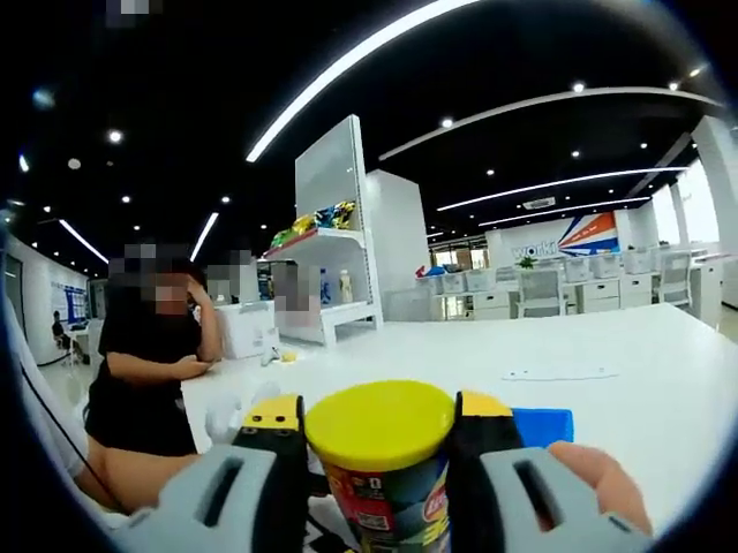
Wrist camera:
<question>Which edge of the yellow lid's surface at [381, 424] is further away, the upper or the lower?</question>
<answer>upper</answer>
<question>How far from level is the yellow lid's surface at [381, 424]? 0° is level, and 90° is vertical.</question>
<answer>8 degrees</answer>
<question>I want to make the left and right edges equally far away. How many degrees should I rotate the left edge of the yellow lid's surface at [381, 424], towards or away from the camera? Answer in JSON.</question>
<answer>{"turn": "towards", "degrees": 2}</answer>
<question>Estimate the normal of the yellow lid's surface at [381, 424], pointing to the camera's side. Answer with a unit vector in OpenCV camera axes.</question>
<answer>[-0.03, -1.00, -0.09]</answer>
